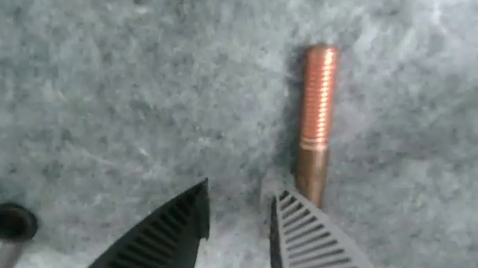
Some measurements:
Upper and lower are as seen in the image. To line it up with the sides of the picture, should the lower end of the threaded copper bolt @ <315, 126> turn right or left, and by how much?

Turn it 5 degrees right

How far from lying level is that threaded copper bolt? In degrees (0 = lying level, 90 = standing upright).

1 degree

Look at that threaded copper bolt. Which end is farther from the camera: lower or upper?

Lower

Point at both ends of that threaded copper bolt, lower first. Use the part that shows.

<309, 206> and <322, 44>

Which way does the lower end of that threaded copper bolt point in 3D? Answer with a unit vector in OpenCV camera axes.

(0.01, 0.92, 0.40)

